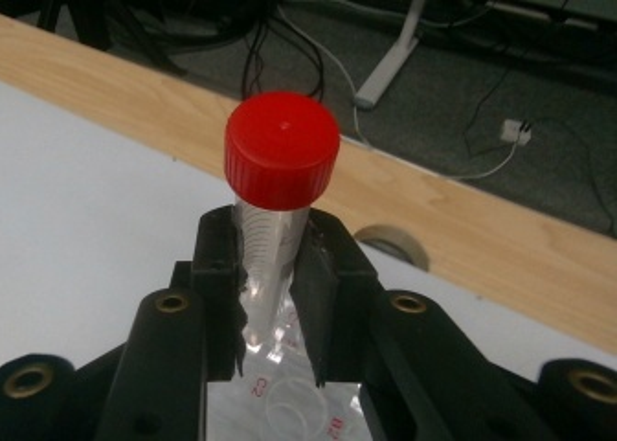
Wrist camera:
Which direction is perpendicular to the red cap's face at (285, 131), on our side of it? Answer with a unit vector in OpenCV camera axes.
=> (0.22, -0.48, -0.85)
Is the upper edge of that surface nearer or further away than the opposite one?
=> Further away.
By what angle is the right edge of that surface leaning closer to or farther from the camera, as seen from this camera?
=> Farther from the camera by 13 degrees.
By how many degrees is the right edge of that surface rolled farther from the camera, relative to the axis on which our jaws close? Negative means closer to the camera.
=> 2
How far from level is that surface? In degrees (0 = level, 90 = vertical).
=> 8 degrees.
